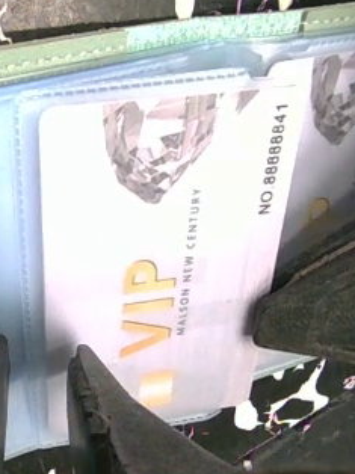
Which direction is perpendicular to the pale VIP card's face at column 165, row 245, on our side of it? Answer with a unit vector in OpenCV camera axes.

x=0.40, y=0.41, z=-0.82

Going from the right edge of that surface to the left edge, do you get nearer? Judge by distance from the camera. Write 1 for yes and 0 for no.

1

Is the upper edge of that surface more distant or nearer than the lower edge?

Nearer.

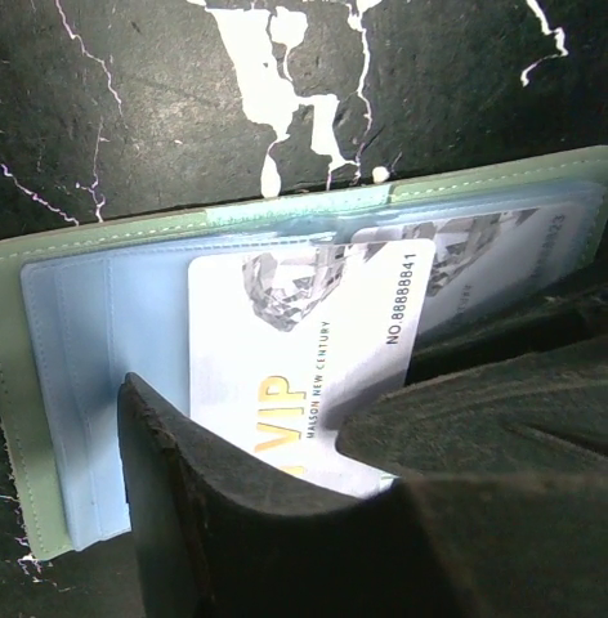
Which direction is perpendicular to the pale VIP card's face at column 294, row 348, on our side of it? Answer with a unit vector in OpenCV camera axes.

x=0.32, y=0.45, z=-0.83

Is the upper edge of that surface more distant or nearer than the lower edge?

Nearer.

